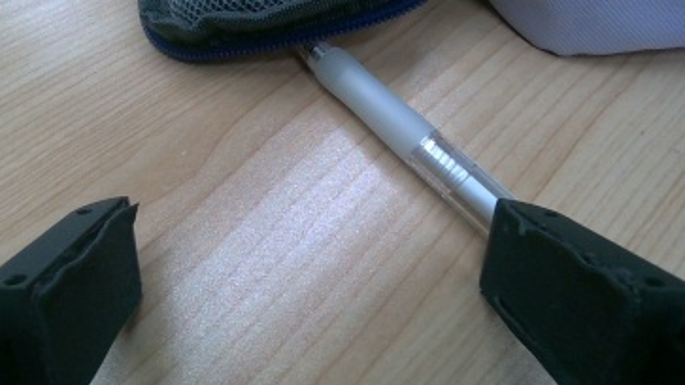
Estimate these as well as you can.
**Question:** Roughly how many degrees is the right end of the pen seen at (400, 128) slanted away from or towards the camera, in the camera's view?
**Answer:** 18 degrees towards

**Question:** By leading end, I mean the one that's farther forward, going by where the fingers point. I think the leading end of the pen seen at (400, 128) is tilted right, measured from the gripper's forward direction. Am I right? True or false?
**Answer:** false

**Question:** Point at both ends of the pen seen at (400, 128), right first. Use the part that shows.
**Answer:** (500, 220) and (302, 38)

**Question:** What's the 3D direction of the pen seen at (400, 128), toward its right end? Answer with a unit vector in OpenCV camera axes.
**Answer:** (0.66, 0.70, -0.28)

